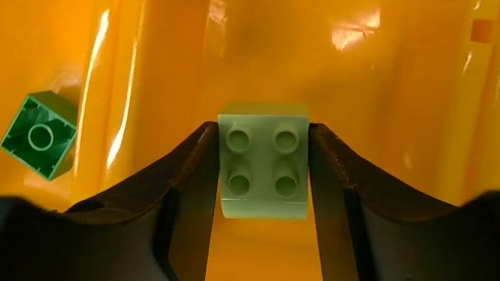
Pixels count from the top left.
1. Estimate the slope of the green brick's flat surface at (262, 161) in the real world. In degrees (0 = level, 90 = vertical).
7 deg
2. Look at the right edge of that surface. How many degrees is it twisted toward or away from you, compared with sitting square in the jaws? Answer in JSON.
{"direction": "toward", "degrees": 4}
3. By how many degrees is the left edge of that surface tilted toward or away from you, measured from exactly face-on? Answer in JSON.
{"direction": "away", "degrees": 5}
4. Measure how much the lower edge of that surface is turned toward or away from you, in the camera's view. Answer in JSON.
{"direction": "away", "degrees": 21}
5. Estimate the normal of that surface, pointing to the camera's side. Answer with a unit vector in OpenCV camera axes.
(-0.11, 0.32, -0.94)
